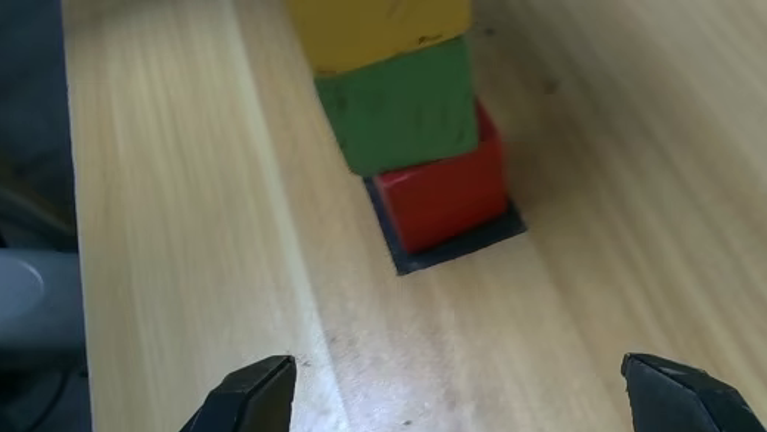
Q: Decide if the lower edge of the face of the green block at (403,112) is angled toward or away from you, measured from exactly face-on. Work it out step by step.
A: Normal (right, down, forward): [0.16, 0.76, -0.63]
Result: Away from me
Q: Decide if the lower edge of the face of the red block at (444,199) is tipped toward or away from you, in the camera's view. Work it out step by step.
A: Normal (right, down, forward): [0.31, 0.69, -0.65]
Result: Away from me
